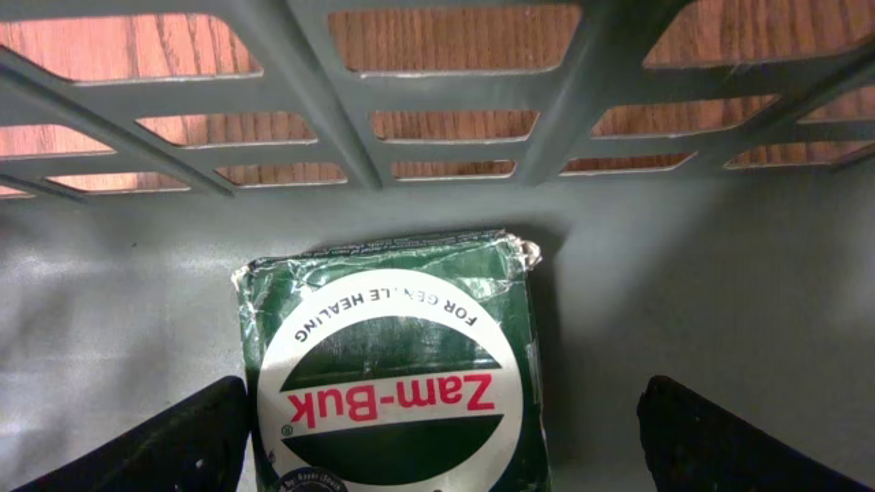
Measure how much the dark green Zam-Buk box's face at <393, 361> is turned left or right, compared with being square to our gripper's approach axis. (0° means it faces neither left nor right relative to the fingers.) 3 deg left
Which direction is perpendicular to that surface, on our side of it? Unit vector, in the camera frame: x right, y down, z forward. [-0.05, -0.04, -1.00]
